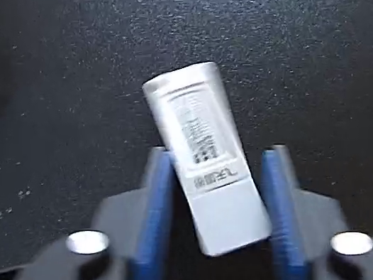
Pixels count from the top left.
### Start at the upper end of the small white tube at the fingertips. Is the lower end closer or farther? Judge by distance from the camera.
Closer.

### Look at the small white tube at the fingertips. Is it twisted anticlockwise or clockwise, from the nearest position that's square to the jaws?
Anticlockwise.

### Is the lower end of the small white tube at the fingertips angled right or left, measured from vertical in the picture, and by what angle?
21 degrees right.

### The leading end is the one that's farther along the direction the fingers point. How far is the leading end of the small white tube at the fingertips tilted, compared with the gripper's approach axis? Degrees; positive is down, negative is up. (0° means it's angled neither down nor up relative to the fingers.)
-44

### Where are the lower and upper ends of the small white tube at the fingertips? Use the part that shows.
(242, 248) and (174, 69)

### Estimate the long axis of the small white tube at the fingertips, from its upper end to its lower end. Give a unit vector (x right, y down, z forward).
(0.32, 0.88, -0.34)

